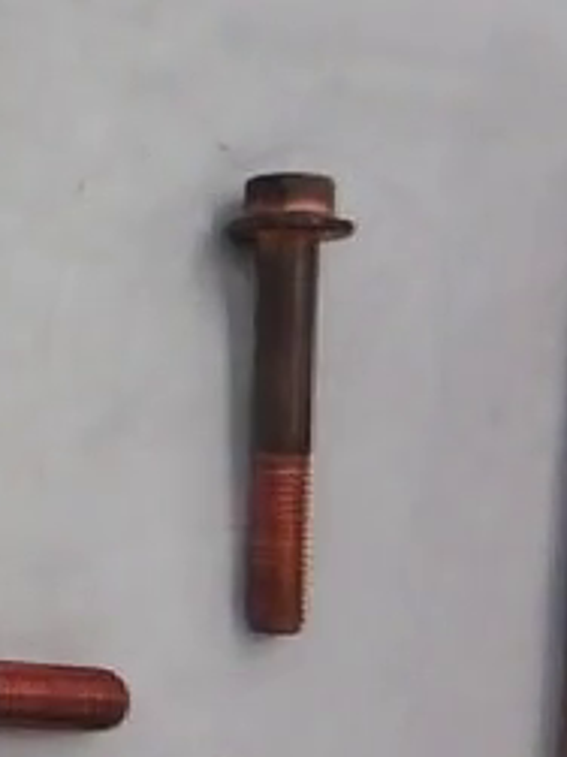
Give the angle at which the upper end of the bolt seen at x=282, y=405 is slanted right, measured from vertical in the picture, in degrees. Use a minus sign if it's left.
2
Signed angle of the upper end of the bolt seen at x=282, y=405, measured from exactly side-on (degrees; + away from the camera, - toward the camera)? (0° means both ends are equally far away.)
3
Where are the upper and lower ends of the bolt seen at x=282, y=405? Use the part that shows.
x=291, y=173 and x=273, y=632
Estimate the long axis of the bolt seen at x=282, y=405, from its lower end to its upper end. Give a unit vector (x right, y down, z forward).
x=0.03, y=-1.00, z=0.06
